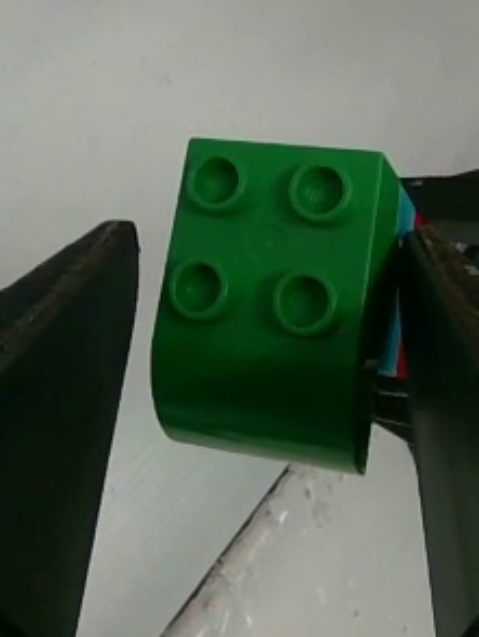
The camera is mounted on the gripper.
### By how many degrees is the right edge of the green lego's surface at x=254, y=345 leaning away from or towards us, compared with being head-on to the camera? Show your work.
Normal (right, down, forward): x=-0.24, y=-0.03, z=-0.97
Result: Towards by 13°.

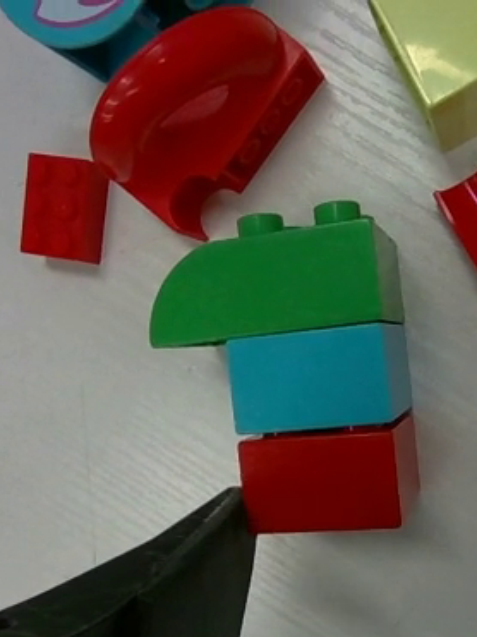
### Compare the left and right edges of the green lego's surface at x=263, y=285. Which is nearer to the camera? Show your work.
Normal (right, down, forward): x=-0.37, y=-0.05, z=-0.93
Result: Right.

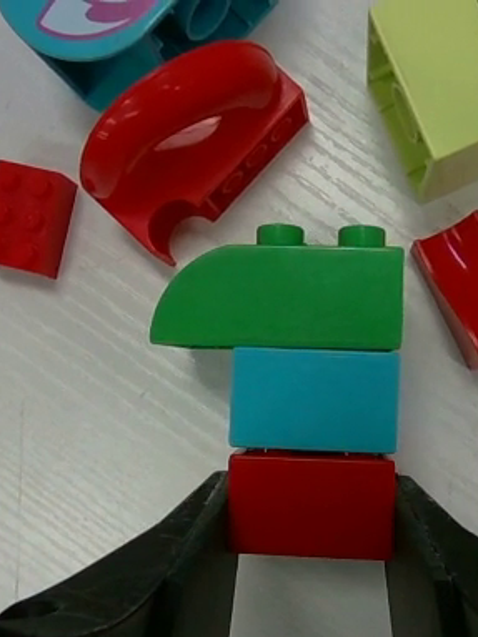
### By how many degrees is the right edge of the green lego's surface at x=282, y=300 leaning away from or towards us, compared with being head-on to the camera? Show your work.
Normal (right, down, forward): x=-0.16, y=-0.12, z=-0.98
Result: Towards by 6°.

